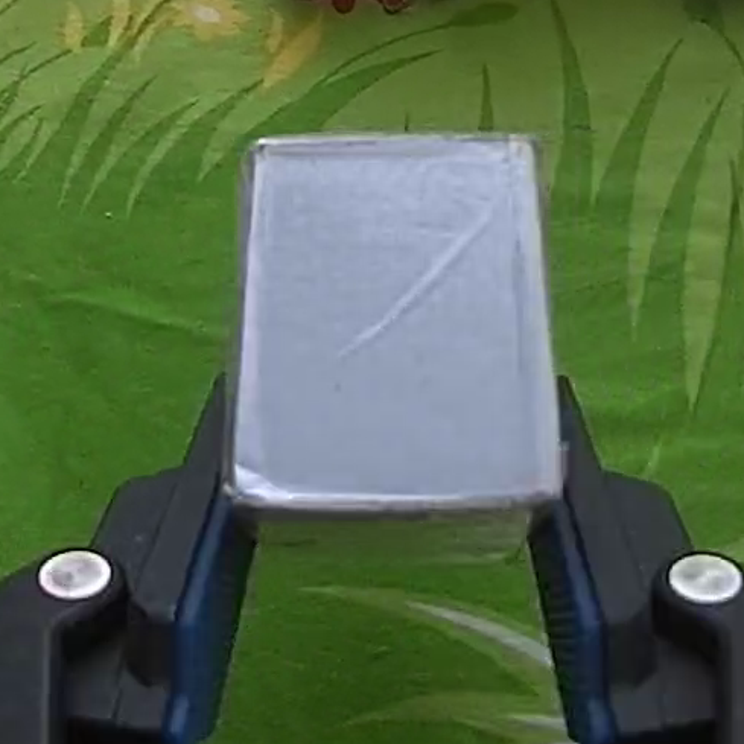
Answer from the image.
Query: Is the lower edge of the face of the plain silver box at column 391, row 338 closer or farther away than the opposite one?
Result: closer
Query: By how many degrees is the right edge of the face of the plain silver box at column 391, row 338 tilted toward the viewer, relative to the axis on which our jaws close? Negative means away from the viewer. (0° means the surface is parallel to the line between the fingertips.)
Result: 3
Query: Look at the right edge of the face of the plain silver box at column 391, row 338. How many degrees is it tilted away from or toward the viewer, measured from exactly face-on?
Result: 3 degrees toward the viewer
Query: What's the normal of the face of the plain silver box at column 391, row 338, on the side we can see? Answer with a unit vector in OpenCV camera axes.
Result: x=-0.06, y=-0.31, z=-0.95
